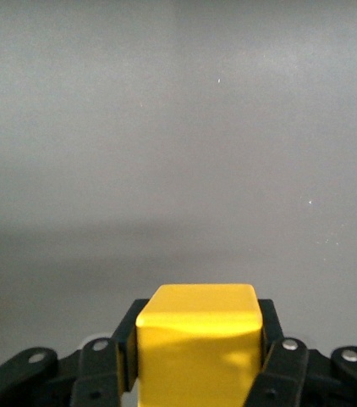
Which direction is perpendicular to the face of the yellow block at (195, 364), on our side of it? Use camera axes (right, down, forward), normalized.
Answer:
x=-0.21, y=0.00, z=-0.98
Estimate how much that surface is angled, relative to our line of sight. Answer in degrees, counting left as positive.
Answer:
10
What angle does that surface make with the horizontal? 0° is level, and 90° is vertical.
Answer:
14 deg.
